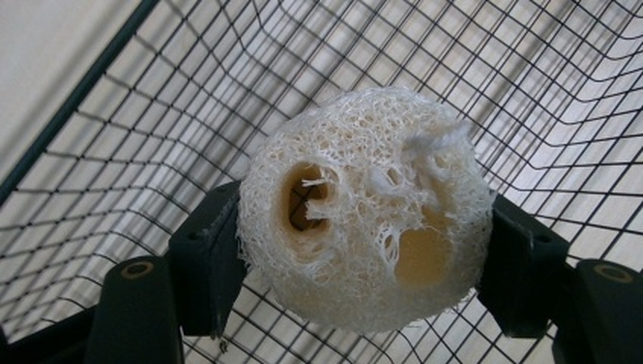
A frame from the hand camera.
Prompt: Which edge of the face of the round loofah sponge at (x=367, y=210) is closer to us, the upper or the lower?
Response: The upper edge.

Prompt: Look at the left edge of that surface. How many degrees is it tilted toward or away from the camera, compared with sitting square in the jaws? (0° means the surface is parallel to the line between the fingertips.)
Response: 4 deg away from the camera.

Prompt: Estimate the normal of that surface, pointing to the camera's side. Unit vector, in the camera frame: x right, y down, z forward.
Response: (-0.08, 0.17, -0.98)

